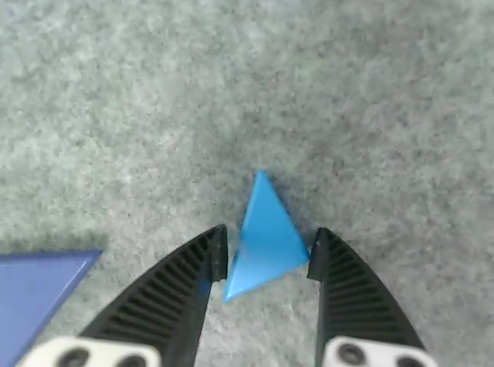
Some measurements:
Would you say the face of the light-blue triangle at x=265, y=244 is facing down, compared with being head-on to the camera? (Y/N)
Y
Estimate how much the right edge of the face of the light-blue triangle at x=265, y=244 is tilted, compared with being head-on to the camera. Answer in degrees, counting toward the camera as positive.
4
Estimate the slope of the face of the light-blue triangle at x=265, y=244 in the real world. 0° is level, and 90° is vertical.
0°.
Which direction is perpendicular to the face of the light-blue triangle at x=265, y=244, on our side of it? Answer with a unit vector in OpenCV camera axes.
(-0.12, 0.16, -0.98)
